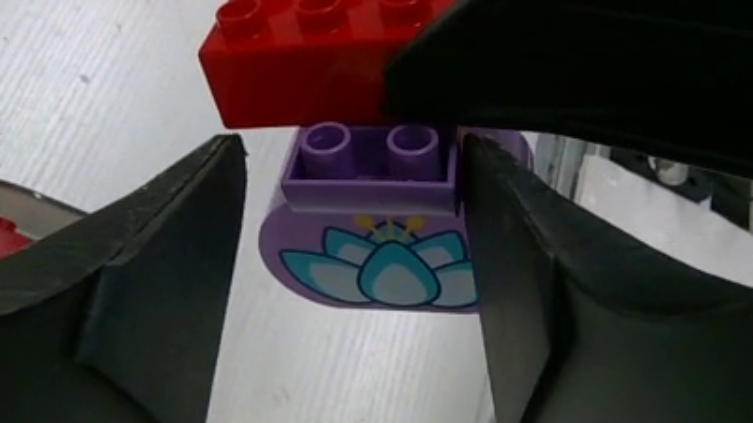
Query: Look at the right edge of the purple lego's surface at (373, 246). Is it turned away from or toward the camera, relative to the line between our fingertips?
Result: toward
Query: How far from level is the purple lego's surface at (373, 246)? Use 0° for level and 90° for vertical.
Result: 72 deg
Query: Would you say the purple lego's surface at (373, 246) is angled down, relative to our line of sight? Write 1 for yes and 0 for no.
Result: 1
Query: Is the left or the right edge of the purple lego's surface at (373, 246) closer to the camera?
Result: right
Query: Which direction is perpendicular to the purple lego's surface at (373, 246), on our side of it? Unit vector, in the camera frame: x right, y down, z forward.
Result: x=-0.20, y=0.76, z=-0.62
